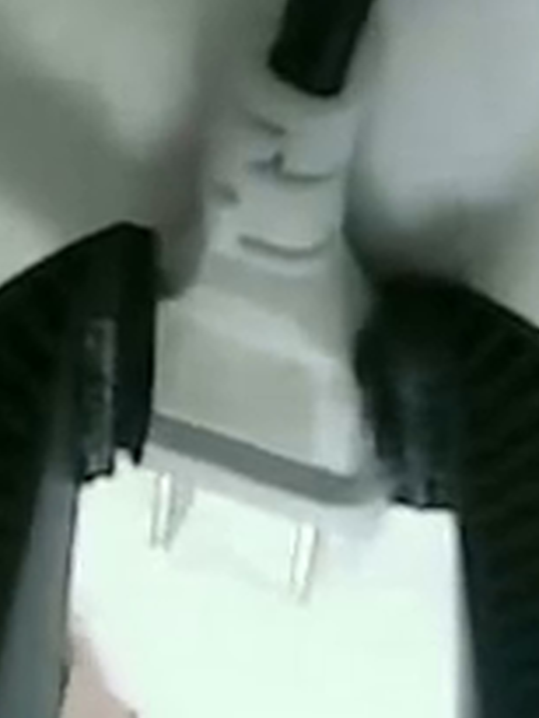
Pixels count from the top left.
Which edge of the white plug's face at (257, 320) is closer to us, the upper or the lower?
the upper edge
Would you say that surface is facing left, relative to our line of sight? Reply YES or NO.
YES
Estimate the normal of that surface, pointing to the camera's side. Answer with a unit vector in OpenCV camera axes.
[-0.20, 0.73, -0.65]
